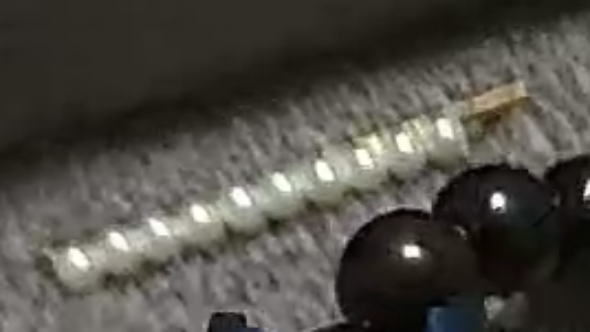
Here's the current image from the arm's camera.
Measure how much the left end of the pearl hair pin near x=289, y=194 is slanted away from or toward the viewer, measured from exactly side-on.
Toward by 8 degrees
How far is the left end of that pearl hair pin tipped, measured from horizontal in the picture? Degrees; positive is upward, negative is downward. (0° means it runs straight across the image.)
-21
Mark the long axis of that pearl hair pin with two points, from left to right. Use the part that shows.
x=47, y=283 and x=531, y=102
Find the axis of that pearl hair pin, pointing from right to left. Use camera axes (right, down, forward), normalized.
x=-0.93, y=0.35, z=-0.15
